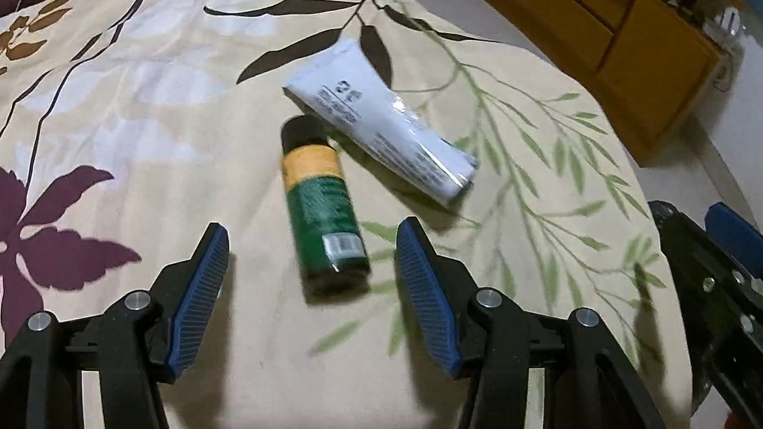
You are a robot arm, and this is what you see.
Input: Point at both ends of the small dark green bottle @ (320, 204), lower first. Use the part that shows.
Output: (344, 292) and (296, 116)
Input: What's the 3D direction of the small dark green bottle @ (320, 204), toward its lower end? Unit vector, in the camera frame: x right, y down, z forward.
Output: [0.32, 0.83, -0.45]
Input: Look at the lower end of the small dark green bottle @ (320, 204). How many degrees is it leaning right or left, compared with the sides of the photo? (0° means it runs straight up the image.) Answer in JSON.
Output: {"direction": "right", "degrees": 15}
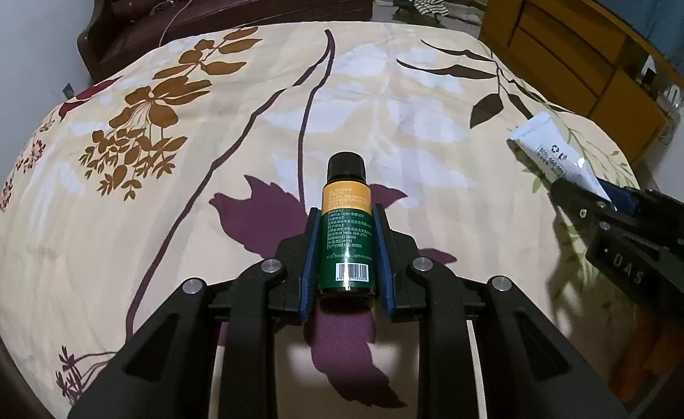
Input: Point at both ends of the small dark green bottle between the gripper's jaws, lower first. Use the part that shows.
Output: (347, 297) and (345, 151)
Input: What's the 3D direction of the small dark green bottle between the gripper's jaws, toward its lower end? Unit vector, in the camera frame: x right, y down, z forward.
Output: [0.00, 0.86, -0.51]
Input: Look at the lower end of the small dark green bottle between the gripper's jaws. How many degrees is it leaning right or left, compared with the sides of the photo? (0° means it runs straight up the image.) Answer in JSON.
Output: {"direction": "right", "degrees": 1}
